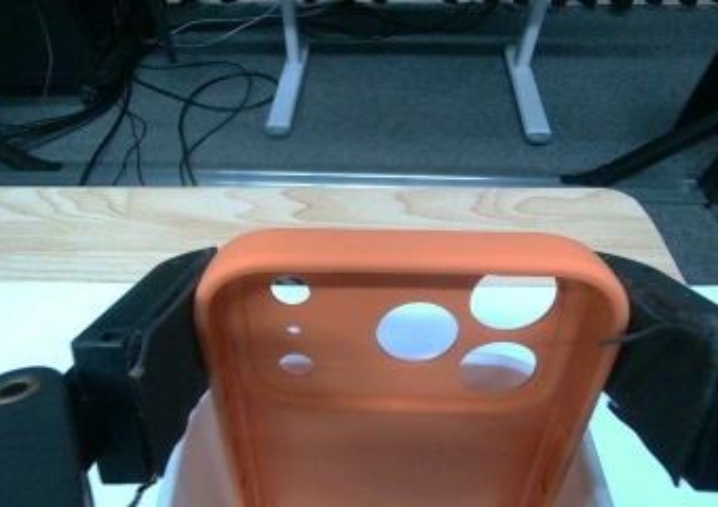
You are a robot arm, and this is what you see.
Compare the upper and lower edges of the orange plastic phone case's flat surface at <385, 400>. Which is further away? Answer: the lower edge
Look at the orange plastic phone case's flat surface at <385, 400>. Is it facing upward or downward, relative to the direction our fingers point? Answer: downward
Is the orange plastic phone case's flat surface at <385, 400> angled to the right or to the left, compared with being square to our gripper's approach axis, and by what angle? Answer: 3 degrees to the left
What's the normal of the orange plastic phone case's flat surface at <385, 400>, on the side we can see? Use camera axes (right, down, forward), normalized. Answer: x=-0.03, y=0.44, z=-0.90
